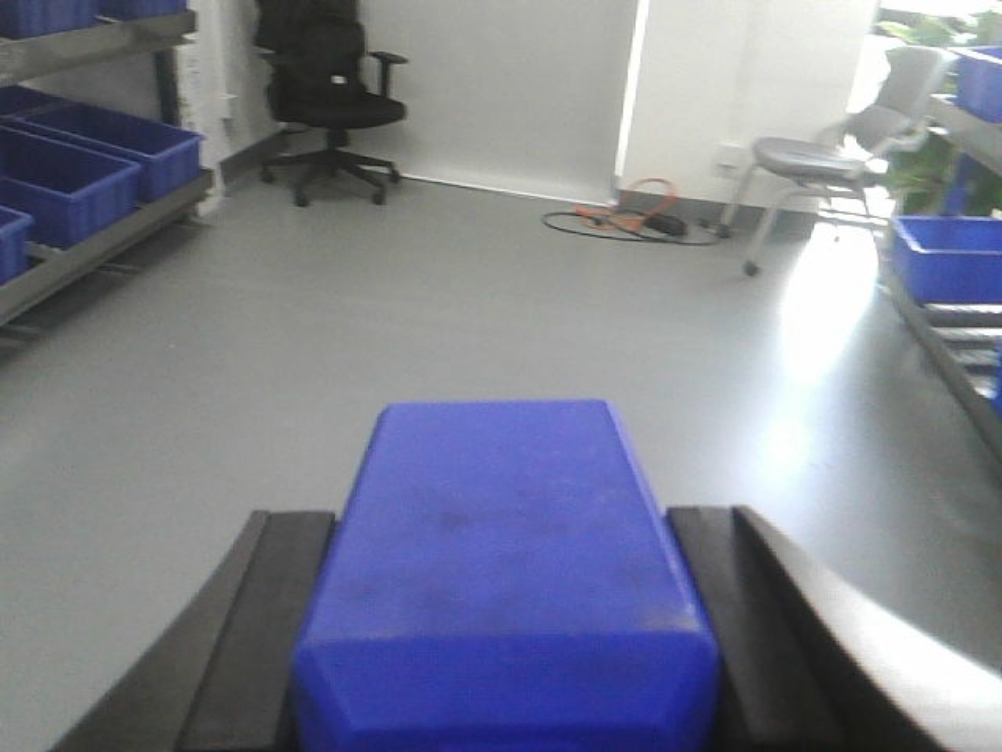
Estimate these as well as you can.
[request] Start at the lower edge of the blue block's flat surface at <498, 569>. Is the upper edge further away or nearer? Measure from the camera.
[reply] further away
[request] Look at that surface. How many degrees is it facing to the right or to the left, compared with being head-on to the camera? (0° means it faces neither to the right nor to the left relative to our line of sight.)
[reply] to the left by 1 deg
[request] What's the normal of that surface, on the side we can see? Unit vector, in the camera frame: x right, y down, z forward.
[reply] x=-0.01, y=-0.90, z=-0.43
